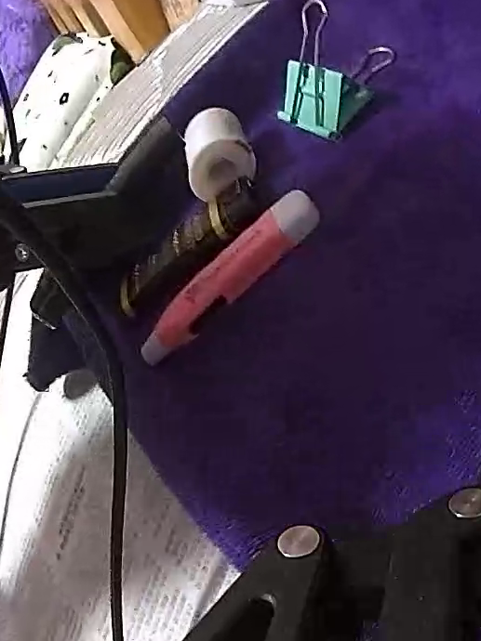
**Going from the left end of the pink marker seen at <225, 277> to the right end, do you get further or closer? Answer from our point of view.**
Closer.

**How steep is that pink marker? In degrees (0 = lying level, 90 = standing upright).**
1 degree.

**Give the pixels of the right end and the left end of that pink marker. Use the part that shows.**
<312, 201> and <145, 357>

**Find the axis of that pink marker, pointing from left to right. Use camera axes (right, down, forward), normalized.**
[0.73, -0.62, -0.27]

